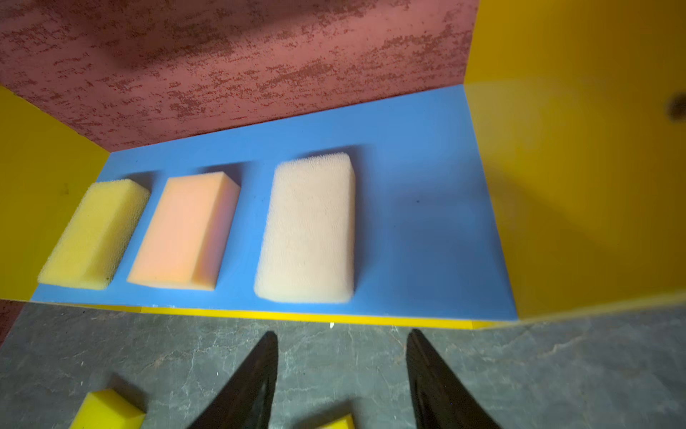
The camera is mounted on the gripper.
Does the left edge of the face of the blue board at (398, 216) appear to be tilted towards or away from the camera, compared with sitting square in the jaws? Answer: away
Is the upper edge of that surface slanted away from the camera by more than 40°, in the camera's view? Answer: nope
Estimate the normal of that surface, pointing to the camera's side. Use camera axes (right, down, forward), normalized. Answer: [-0.25, -0.41, -0.88]
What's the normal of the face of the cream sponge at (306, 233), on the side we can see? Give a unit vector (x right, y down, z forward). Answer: [-0.25, -0.38, -0.89]
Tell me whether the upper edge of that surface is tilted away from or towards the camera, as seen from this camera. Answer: away
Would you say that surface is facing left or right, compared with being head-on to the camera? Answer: left
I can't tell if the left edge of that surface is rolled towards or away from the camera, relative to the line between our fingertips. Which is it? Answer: away
